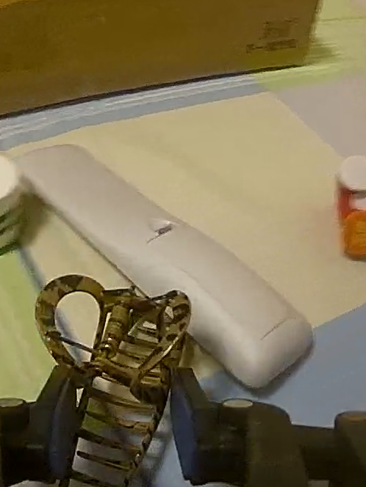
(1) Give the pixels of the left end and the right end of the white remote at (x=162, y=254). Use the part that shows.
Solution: (x=27, y=145) and (x=296, y=363)
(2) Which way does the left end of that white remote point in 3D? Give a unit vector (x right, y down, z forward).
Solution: (-0.71, -0.55, 0.44)
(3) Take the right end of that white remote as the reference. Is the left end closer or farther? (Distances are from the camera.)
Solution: Farther
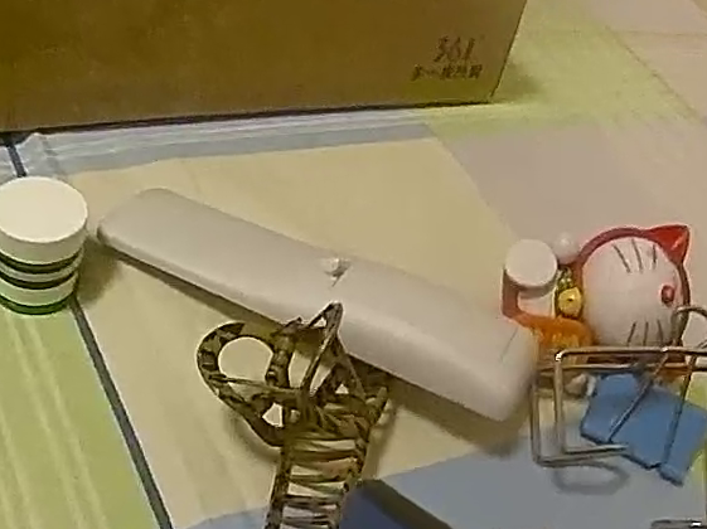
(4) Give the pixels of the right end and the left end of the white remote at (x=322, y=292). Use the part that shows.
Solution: (x=534, y=380) and (x=106, y=206)
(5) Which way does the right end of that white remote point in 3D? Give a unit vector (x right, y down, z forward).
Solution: (0.90, 0.34, -0.28)
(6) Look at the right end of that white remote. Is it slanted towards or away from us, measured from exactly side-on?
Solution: Towards us
